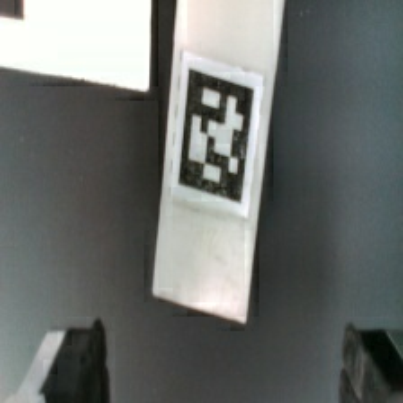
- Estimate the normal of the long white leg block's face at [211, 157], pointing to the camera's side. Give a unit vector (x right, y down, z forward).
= x=-0.01, y=0.16, z=-0.99
